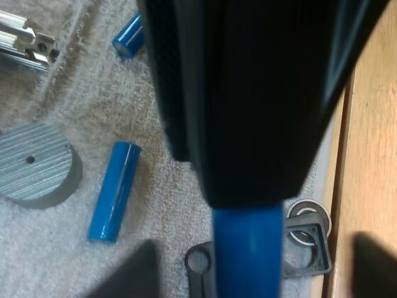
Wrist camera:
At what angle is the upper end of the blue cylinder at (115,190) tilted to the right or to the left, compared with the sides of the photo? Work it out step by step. Ends: upper (128,142); lower (102,242)
Result: 15° right
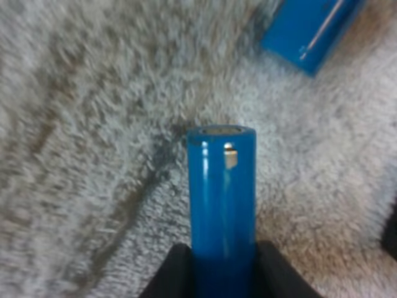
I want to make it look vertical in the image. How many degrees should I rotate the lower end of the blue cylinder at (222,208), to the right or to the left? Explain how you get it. Ends: lower (225,297); upper (219,125)
Result: turn it 2° left
